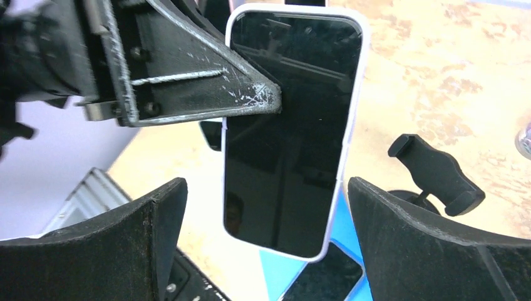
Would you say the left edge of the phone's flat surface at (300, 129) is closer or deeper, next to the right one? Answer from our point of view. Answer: deeper
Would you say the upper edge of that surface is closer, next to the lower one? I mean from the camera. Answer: yes
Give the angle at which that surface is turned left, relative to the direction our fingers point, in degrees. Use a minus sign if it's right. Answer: 19
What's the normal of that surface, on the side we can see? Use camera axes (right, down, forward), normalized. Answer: (-0.29, 0.28, -0.91)
